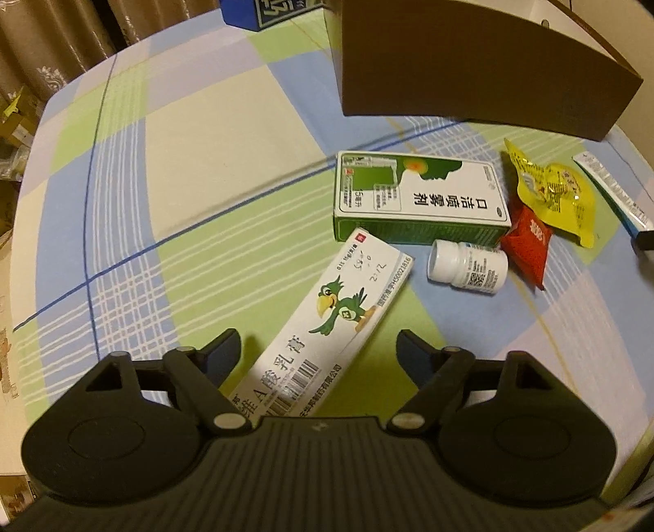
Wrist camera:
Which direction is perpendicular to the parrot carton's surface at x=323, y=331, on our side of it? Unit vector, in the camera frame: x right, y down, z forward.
[-0.03, -0.40, -0.91]
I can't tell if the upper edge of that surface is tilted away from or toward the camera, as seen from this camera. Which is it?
Away from the camera
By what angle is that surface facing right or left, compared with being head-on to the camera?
3 deg left
